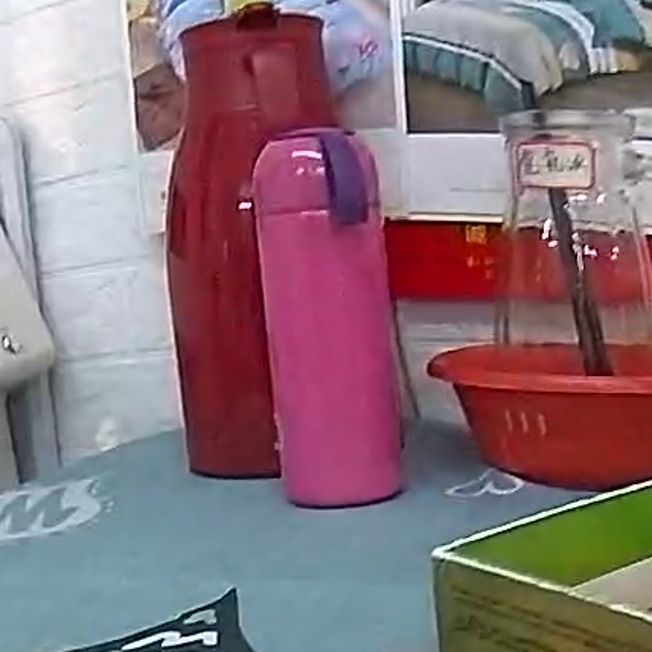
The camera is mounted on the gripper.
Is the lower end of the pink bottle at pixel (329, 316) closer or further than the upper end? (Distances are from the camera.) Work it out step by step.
Ends: lower (349, 505); upper (308, 129)
Axis, upper to lower (right, down, forward): [0.10, 0.98, 0.15]
Result: further
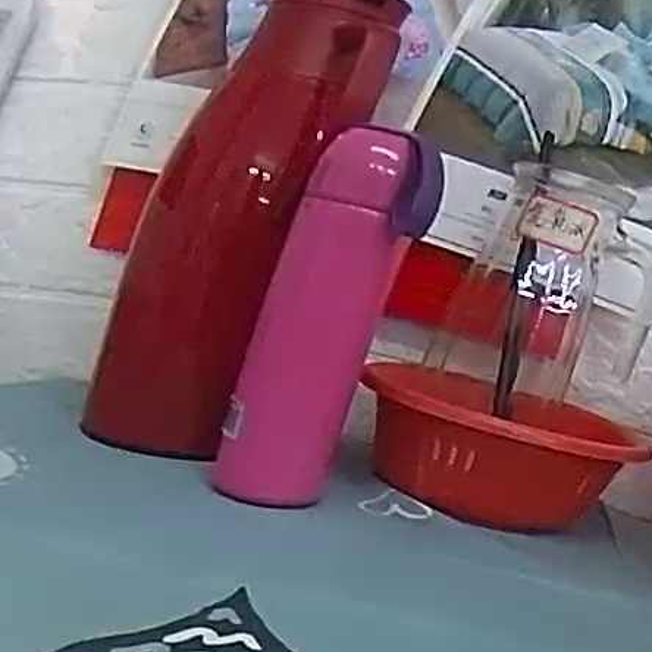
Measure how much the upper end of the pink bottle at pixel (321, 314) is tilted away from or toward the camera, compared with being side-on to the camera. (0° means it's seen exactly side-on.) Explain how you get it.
Ends: upper (397, 131); lower (261, 504)
Axis, lower to upper (right, down, forward): [0.27, -0.95, -0.13]
Result: toward by 7°
